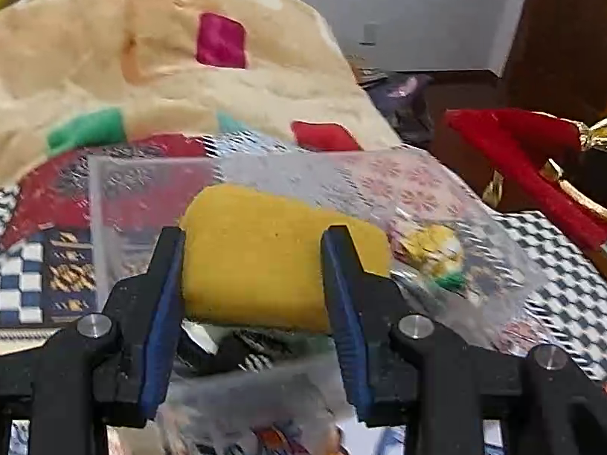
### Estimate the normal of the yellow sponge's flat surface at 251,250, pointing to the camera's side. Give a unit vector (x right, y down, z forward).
[0.28, -0.47, -0.84]

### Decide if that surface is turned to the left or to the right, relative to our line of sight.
To the right.

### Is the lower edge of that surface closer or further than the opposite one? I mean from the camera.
Closer.

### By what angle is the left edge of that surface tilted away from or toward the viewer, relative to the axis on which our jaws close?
11° toward the viewer.

